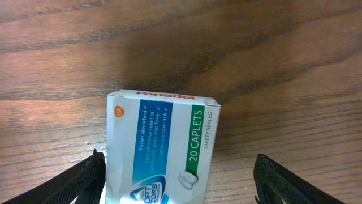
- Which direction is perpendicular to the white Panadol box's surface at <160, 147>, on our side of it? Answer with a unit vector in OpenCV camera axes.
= (0.05, 0.10, -0.99)
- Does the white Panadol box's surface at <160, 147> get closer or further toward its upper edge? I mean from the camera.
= Closer
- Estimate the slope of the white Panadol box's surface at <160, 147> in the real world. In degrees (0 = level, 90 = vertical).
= 4 degrees
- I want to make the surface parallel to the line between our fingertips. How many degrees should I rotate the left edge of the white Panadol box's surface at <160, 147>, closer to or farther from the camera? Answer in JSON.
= {"turn": "farther", "degrees": 3}
